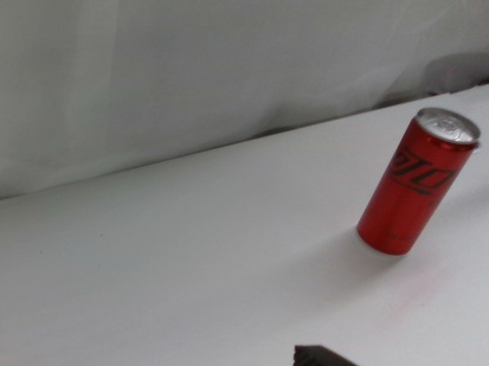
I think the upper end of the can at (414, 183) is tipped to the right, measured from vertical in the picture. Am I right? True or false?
True
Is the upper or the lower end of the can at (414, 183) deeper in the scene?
The lower end
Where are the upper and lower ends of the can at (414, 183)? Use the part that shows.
(452, 111) and (378, 250)
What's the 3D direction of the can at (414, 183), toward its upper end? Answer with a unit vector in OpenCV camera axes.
x=0.24, y=-0.82, z=-0.52
